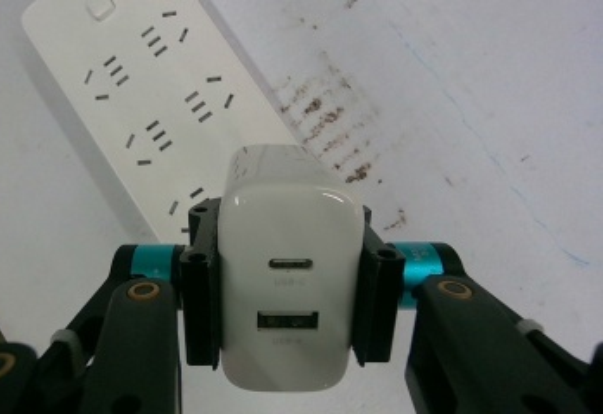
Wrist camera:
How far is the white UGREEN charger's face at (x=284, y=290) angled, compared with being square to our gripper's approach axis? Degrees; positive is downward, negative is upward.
-2

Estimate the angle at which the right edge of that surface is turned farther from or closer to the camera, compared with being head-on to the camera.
6 degrees farther.

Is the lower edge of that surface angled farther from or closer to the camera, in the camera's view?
Farther.

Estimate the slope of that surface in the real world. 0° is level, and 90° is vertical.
17 degrees.

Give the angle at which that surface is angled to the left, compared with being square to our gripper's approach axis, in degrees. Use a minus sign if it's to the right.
1

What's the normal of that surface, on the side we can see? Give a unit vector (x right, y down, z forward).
[0.15, 0.27, -0.95]

